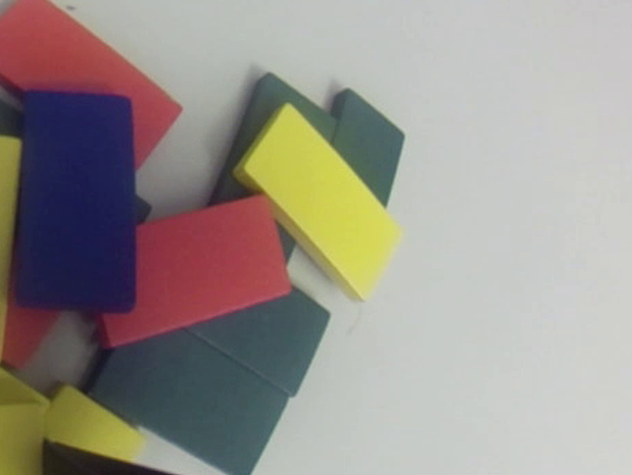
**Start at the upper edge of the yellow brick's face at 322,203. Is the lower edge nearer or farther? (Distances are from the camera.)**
nearer

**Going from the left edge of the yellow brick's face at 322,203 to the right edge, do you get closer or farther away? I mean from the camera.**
farther away

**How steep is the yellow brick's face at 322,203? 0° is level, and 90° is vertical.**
2°

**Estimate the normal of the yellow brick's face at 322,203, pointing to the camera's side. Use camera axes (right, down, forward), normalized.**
[0.55, -0.11, -0.83]

